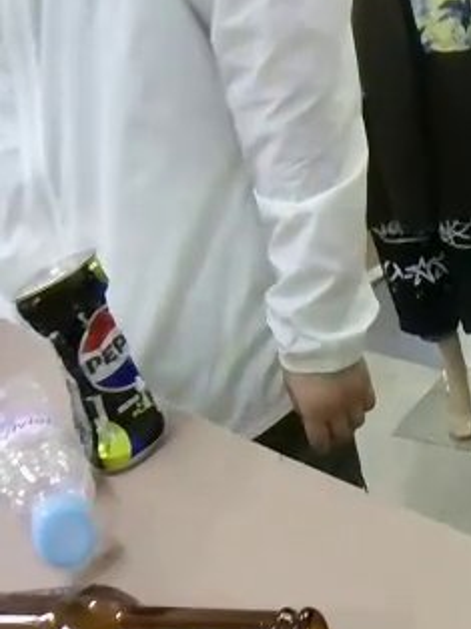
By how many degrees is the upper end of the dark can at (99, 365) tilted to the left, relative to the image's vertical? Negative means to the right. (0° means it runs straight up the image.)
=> 25
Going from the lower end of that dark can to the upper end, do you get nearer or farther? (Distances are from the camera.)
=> Nearer.
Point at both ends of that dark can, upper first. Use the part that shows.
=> (58, 270) and (146, 459)
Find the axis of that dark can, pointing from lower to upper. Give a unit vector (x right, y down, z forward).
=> x=-0.35, y=-0.87, z=-0.36
